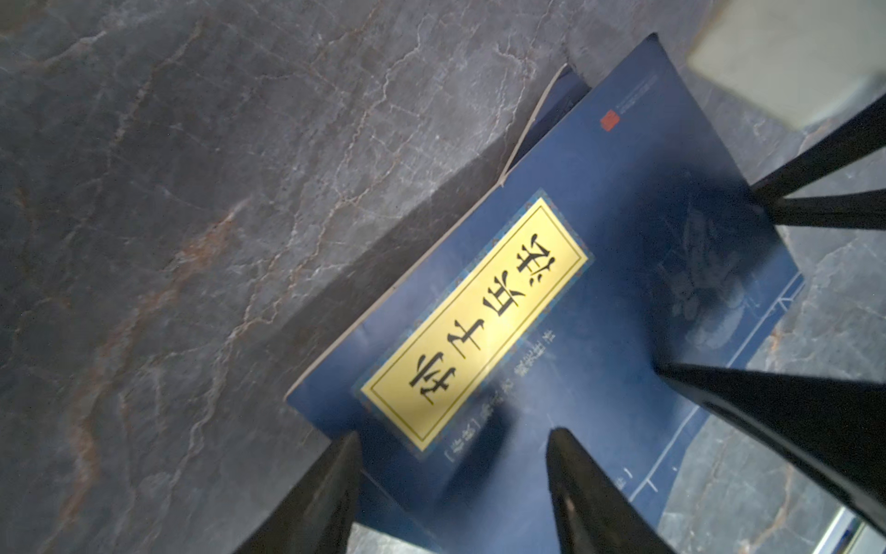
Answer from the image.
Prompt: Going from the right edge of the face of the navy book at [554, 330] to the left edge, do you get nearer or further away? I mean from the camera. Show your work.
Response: Normal (right, down, forward): (0.19, -0.01, -0.98)
Result: nearer

